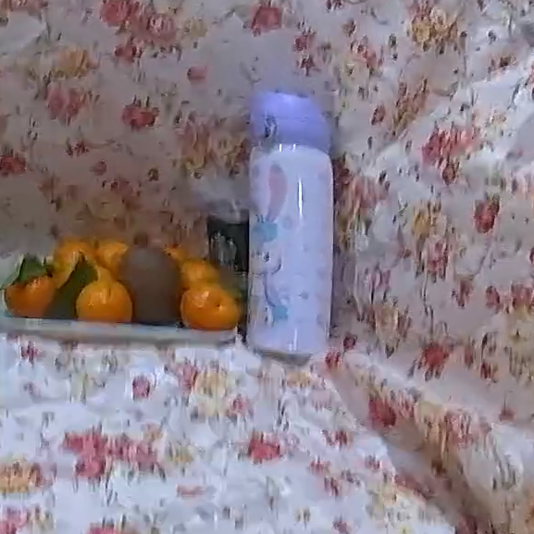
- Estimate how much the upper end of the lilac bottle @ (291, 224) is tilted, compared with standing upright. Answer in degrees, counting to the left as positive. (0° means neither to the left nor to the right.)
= 6
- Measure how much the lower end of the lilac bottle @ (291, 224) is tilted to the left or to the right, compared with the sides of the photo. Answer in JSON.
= {"direction": "none", "degrees": 0}
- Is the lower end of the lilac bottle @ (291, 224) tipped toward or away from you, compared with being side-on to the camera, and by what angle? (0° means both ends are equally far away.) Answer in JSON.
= {"direction": "toward", "degrees": 6}
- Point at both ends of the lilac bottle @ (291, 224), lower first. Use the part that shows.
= (285, 358) and (287, 92)
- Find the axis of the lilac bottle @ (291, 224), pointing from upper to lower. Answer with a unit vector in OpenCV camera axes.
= (-0.07, 1.00, -0.03)
